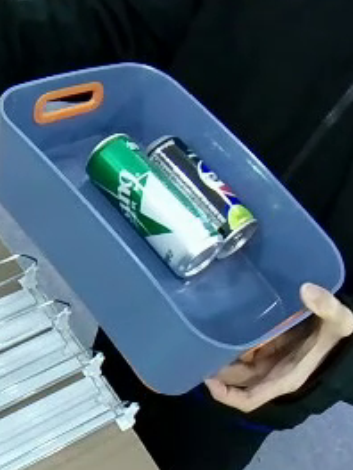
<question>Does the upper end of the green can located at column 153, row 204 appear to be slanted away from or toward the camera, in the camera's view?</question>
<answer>Away from the camera.</answer>
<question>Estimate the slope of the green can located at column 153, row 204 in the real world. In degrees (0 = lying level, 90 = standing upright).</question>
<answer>4 degrees.</answer>
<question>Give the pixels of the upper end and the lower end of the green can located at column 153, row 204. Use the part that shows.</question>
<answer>column 96, row 146 and column 208, row 264</answer>
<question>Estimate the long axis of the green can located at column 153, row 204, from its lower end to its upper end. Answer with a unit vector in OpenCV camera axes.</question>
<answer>(-0.65, -0.72, 0.23)</answer>
